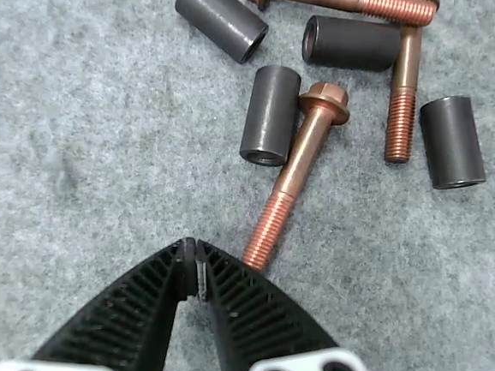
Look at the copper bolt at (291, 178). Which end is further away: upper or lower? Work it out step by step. Ends: upper (334, 84); lower (251, 267)
Axis, lower to upper (right, down, forward): (0.41, -0.91, 0.09)
Result: Upper.
